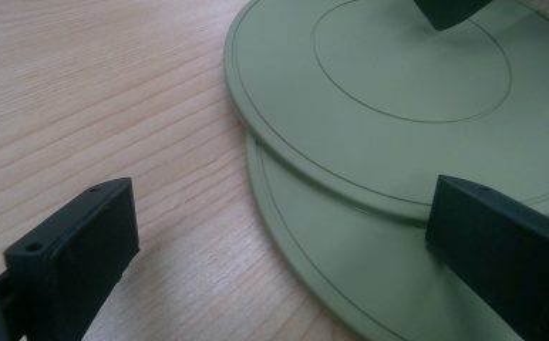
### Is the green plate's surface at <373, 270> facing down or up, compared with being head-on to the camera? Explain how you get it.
Normal (right, down, forward): [0.08, -0.48, -0.87]
Result: Up.

